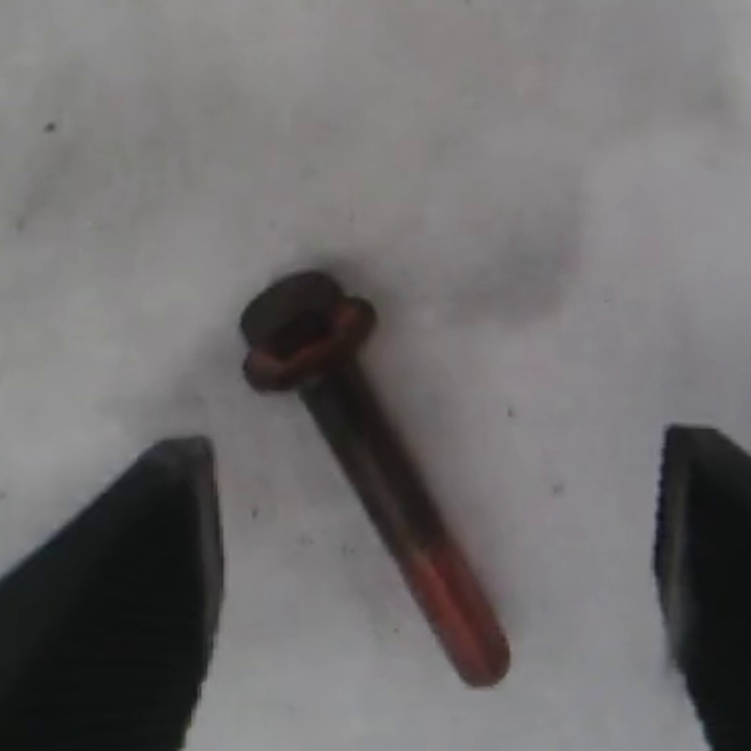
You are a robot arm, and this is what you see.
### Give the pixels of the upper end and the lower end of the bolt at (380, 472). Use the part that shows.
(272, 282) and (499, 682)

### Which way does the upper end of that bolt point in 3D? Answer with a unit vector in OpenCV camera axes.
[-0.43, -0.77, -0.47]

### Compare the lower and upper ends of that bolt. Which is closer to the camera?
upper

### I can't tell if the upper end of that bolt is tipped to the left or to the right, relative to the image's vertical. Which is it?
left

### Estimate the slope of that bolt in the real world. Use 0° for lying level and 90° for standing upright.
5°

